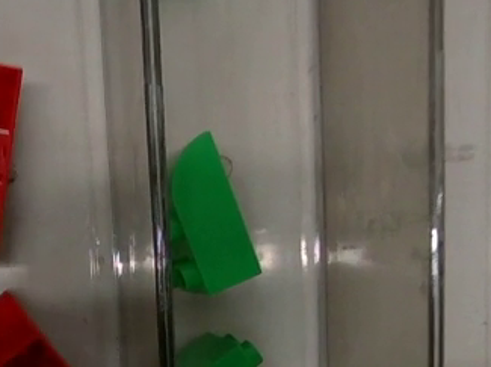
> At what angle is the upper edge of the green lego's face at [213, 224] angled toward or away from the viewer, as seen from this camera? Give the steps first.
Normal (right, down, forward): (0.40, -0.13, -0.91)
Result: Away by 4°
